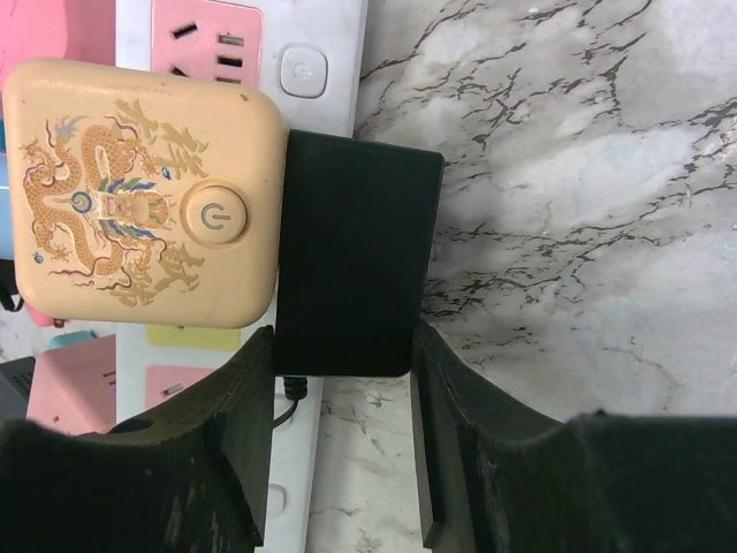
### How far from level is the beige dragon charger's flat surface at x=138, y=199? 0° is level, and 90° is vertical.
37 degrees.

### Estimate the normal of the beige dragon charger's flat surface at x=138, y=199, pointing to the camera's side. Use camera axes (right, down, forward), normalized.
[0.09, 0.16, -0.98]

